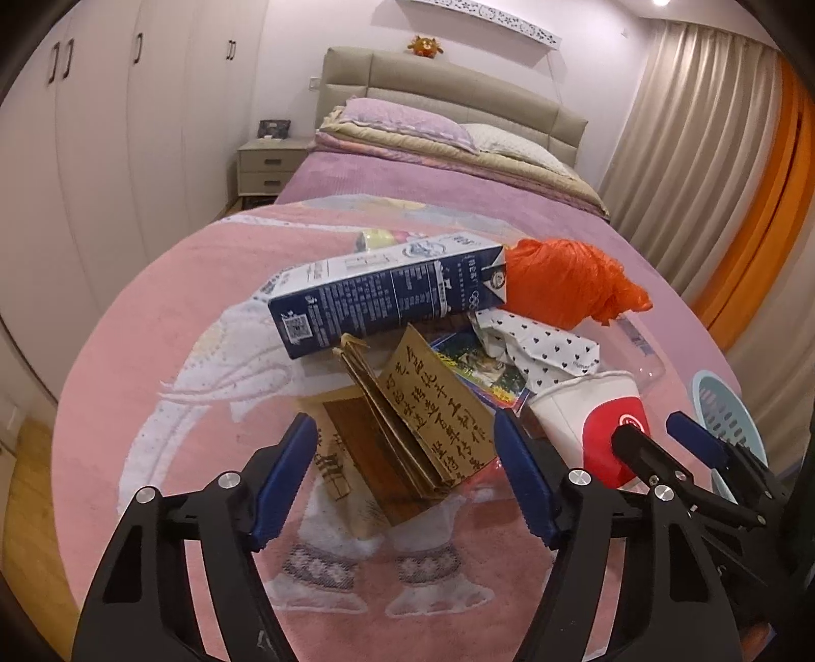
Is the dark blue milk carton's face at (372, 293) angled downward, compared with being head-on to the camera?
yes
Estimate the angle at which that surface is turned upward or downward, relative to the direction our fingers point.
5 deg down
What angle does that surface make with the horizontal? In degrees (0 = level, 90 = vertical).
62 deg
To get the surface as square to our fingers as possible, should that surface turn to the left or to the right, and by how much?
turn it 10 deg left
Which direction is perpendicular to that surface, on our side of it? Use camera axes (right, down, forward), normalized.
x=0.17, y=0.32, z=-0.93
